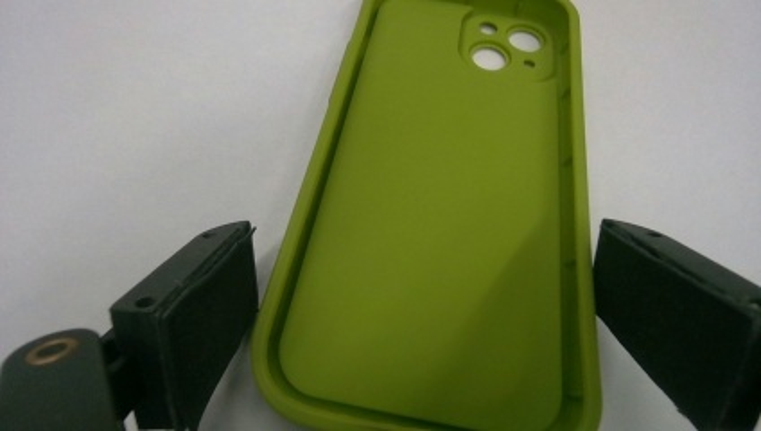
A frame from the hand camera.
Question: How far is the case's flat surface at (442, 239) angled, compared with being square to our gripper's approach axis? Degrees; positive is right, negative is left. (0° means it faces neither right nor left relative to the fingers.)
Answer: 5

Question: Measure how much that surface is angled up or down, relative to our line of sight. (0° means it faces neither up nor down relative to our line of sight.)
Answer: 22 degrees up

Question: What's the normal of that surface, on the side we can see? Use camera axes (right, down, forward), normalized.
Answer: x=0.06, y=-0.43, z=-0.90

